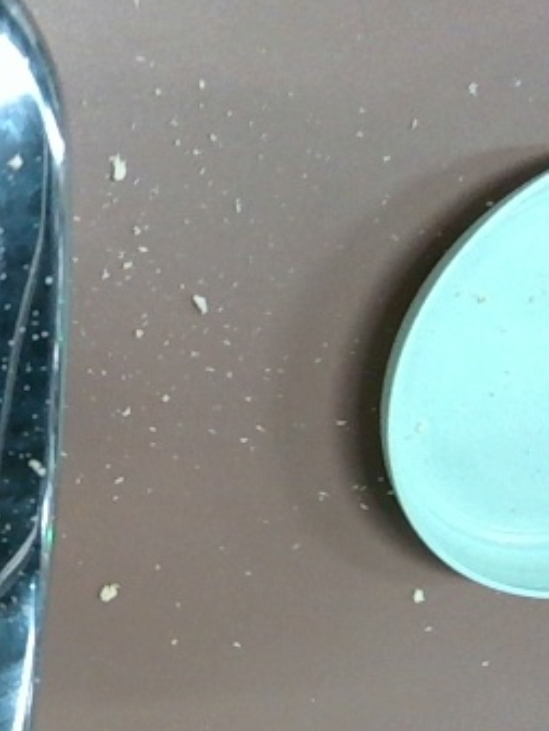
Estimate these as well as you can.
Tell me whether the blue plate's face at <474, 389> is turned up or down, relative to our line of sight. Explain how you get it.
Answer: Normal (right, down, forward): (0.51, 0.25, -0.82)
Result: down
